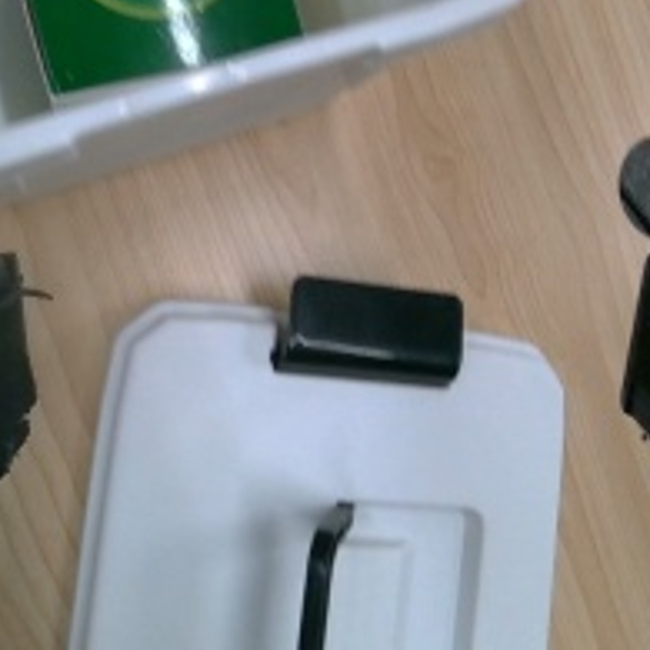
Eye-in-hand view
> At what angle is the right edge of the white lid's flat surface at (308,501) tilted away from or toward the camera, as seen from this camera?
away by 15 deg
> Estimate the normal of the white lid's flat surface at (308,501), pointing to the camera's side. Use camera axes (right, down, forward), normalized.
[0.27, 0.07, -0.96]
